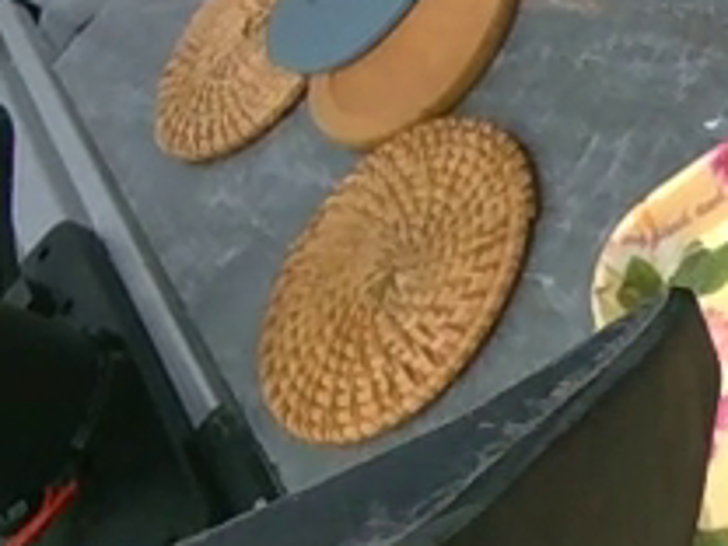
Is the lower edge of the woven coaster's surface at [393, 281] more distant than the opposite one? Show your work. Normal (right, down, forward): [-0.73, -0.42, -0.53]
Result: No.
